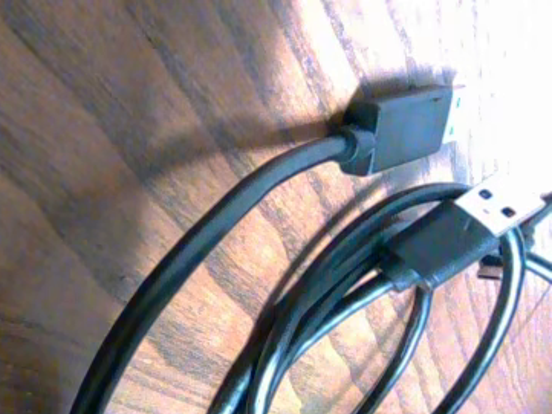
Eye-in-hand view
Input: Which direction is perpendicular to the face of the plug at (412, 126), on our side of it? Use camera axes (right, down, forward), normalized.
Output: x=0.78, y=0.32, z=-0.53
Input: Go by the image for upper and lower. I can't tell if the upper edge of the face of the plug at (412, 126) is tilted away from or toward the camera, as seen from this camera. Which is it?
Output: Toward the camera
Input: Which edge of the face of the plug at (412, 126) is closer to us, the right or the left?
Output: The left edge
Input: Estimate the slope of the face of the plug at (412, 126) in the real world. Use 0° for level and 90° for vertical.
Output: 3°
